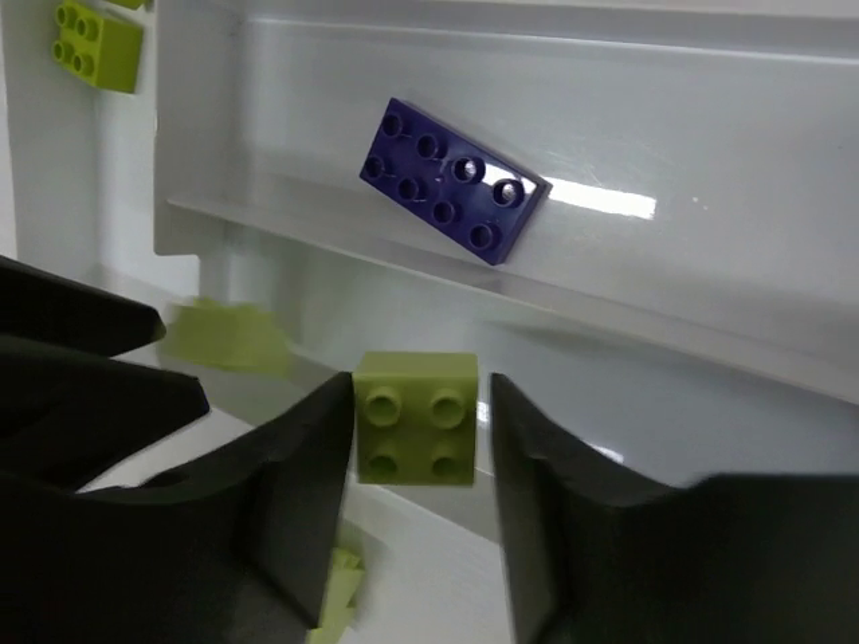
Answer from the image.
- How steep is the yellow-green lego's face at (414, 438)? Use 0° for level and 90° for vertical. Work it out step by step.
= Normal (right, down, forward): x=-0.09, y=0.27, z=-0.96
Up: x=-0.49, y=0.21, z=-0.85
Result: 24 deg
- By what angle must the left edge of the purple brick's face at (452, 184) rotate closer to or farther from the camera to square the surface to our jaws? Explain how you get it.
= Normal (right, down, forward): x=-0.46, y=0.18, z=-0.87
Line between the fingertips: x=1.00, y=0.00, z=-0.03
Result: Turn it closer to the camera by 25 deg
